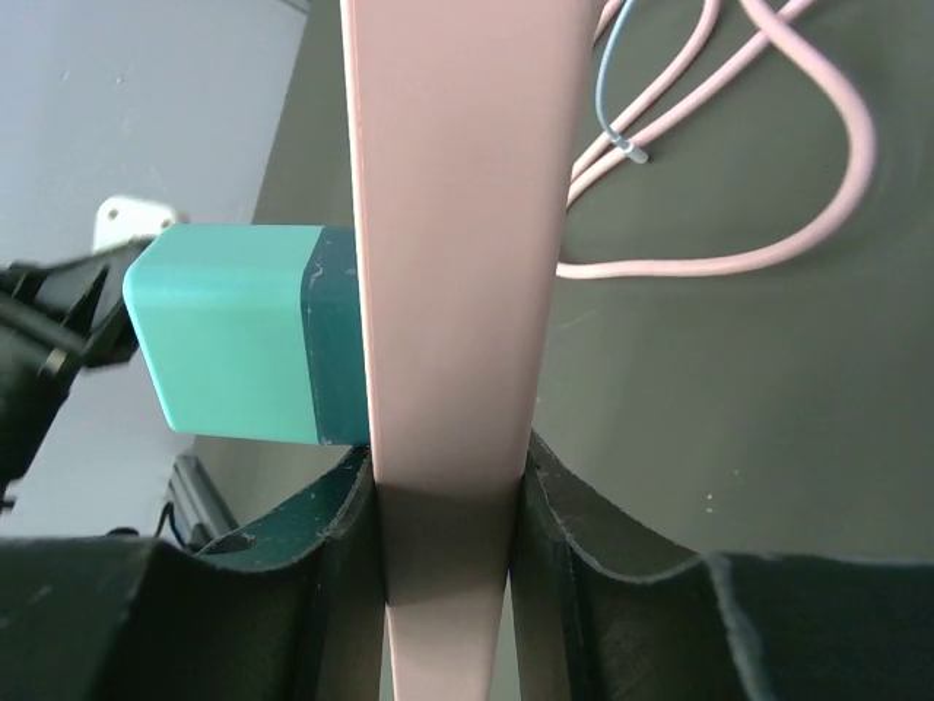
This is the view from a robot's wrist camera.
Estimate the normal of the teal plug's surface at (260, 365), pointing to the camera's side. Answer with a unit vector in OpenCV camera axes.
x=-0.08, y=0.50, z=-0.86
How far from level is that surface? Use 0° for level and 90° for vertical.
61 degrees
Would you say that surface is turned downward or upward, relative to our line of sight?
down
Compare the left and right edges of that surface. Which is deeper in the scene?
left
